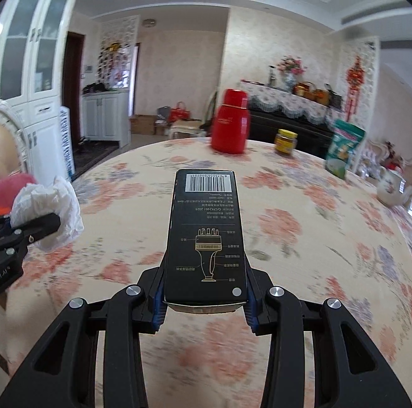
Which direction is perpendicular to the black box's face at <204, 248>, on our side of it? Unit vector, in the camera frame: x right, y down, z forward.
x=0.01, y=-0.60, z=-0.80
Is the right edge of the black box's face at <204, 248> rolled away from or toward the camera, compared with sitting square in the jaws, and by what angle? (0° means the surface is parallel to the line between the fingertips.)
0 degrees
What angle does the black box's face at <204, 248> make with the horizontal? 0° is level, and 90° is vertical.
21 degrees
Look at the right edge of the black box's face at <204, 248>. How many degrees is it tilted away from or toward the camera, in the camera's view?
away by 1 degree
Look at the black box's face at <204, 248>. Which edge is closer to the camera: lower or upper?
lower
